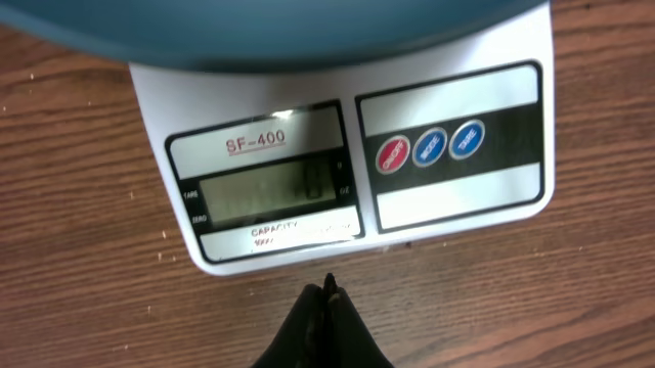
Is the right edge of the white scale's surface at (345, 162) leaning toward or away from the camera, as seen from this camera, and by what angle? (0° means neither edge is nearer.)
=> Away by 4°
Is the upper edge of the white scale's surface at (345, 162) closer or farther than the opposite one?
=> Closer
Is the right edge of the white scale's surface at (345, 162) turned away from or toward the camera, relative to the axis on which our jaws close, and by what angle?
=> Away by 1°
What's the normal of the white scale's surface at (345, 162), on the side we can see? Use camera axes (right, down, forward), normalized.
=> [0.01, 0.27, -0.96]
